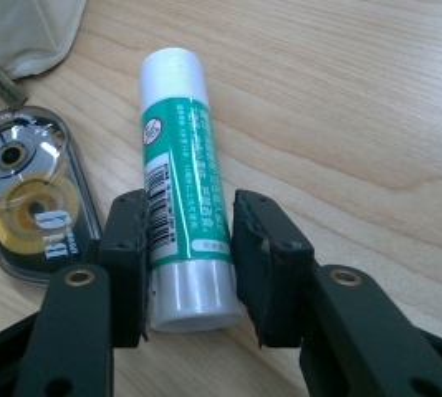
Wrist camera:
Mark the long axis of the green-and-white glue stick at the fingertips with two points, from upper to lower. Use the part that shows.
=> [172, 47] and [195, 331]
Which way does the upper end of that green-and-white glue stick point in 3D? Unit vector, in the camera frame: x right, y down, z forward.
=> [-0.11, -0.90, 0.43]
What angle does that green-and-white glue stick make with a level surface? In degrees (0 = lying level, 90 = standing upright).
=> 3°
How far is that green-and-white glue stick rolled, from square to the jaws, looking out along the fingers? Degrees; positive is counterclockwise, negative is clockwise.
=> 4
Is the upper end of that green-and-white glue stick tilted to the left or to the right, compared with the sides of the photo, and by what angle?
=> 5° left
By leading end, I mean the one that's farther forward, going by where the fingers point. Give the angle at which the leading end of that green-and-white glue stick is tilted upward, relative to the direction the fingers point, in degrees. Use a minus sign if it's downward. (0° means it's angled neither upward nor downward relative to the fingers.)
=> 46
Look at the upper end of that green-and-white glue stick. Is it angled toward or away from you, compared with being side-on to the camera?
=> away
